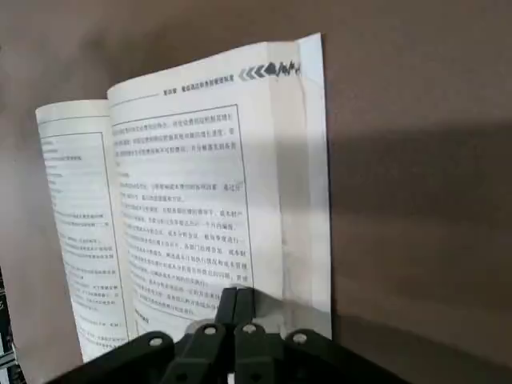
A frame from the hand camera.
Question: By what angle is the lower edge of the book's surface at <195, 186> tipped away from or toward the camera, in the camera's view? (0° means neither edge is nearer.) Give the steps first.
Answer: Normal (right, down, forward): (-0.58, 0.16, -0.80)
Result: away by 12 deg

